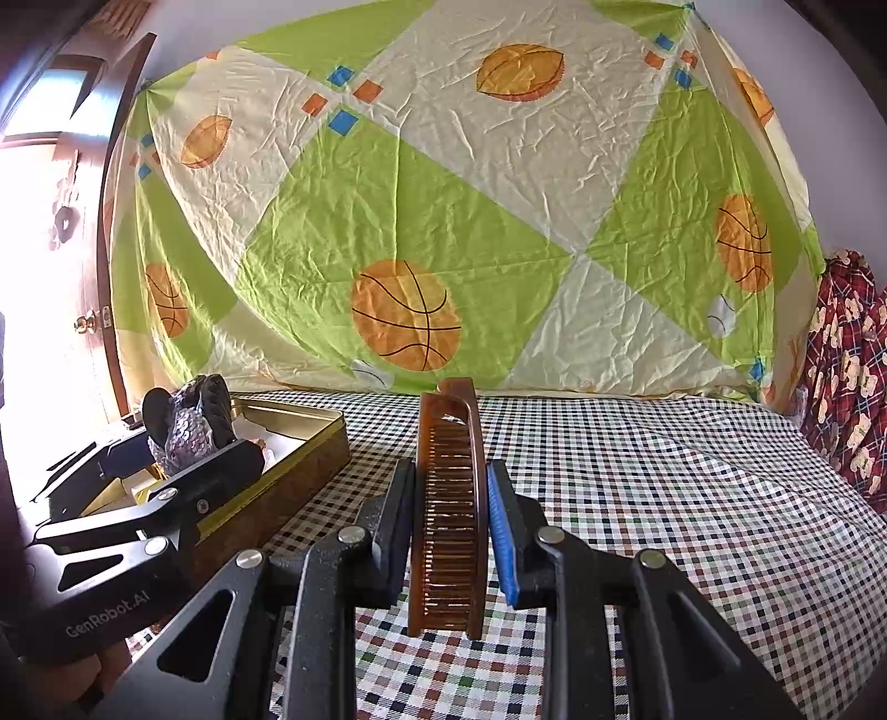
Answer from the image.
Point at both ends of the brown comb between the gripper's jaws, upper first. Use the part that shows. (448,378) and (449,639)
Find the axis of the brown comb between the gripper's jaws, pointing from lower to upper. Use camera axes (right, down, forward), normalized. x=0.00, y=-0.76, z=0.64
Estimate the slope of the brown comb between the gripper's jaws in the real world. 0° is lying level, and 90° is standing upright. 35 degrees.
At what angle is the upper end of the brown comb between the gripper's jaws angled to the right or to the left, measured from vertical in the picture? 0 degrees.
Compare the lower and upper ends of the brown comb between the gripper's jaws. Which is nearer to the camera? Lower.
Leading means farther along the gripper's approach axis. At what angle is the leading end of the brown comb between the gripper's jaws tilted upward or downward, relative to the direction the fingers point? Up by 39 degrees.
